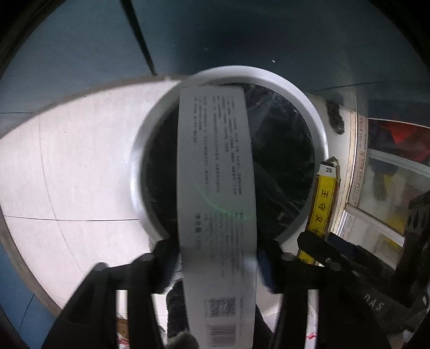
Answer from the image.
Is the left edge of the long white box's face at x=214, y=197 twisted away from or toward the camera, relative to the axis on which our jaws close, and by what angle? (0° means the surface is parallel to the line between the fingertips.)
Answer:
Toward by 3 degrees
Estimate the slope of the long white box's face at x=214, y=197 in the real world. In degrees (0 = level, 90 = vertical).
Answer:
24 degrees
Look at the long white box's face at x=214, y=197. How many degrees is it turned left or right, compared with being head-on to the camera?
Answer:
Right by 3 degrees
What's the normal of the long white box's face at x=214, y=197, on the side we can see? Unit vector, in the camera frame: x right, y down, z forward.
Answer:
x=0.05, y=-0.17, z=-0.98
